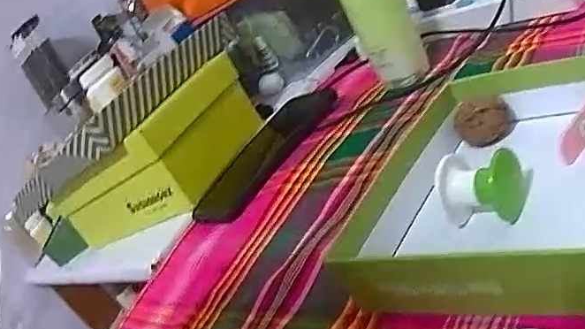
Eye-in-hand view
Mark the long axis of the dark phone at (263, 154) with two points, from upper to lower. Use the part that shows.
(329, 85) and (202, 227)
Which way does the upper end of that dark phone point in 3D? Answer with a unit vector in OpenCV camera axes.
[0.62, -0.68, 0.40]
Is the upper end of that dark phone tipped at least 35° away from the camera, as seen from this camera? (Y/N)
N
